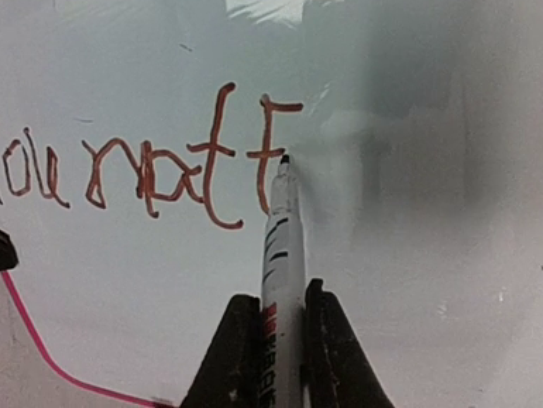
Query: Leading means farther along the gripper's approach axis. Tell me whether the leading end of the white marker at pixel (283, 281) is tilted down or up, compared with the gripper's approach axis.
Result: down
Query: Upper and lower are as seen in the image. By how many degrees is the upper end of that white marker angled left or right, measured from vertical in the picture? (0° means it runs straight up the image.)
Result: 0°
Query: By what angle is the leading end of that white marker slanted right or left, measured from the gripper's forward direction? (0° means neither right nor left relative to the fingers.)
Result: 1° right
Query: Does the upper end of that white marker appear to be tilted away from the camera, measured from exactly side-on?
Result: yep
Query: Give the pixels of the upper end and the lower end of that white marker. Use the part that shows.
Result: (284, 155) and (282, 407)
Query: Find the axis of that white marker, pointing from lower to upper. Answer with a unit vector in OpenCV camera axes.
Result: (0.03, -0.43, 0.90)
